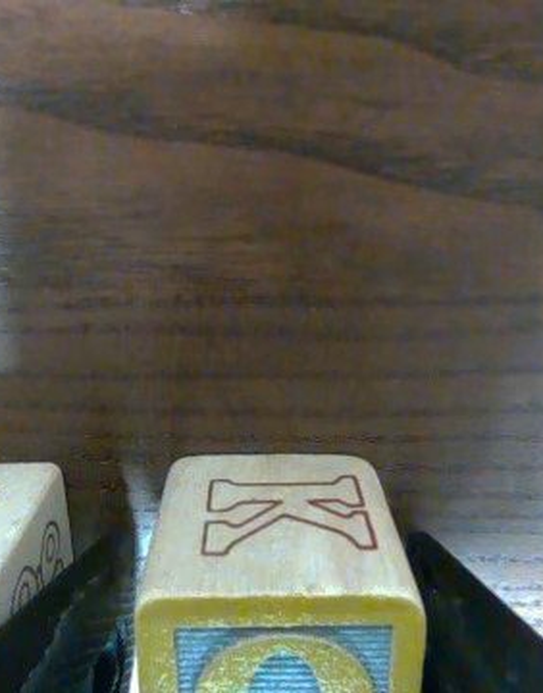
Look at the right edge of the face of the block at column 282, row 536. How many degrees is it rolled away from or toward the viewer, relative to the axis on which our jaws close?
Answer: 1° toward the viewer
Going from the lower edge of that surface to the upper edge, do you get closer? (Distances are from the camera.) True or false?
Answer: false
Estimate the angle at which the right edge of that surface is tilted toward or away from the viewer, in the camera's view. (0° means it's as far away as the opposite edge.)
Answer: 1° away from the viewer
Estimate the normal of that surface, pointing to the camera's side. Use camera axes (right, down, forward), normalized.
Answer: [0.00, -0.94, -0.34]
